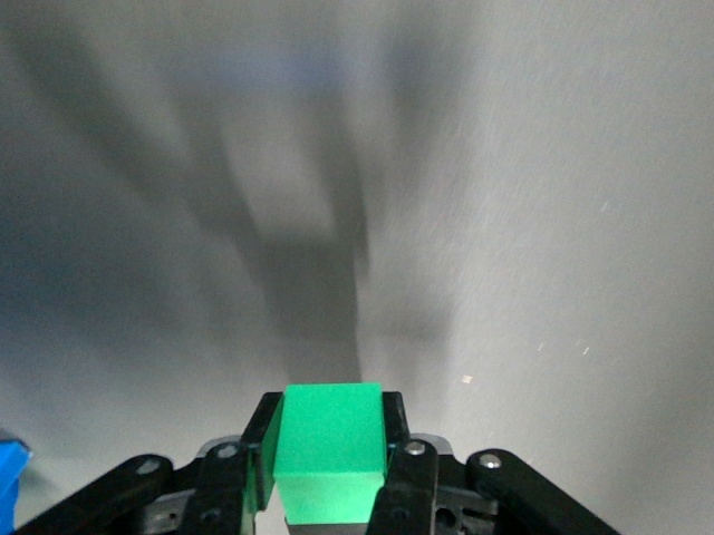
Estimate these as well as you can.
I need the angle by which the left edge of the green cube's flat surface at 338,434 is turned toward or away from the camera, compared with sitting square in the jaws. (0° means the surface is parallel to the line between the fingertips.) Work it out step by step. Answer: Normal (right, down, forward): (-0.04, -0.77, -0.64)
Line between the fingertips: (1.00, -0.02, -0.01)
Result: Away from the camera by 1°.
